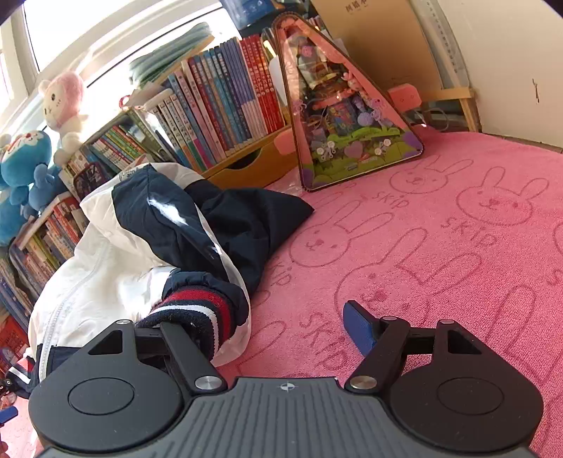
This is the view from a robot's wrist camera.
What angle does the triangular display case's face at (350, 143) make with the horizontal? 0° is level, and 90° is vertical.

81 deg

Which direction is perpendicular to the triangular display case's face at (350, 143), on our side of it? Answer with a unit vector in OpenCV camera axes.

[-0.32, 0.43, -0.84]

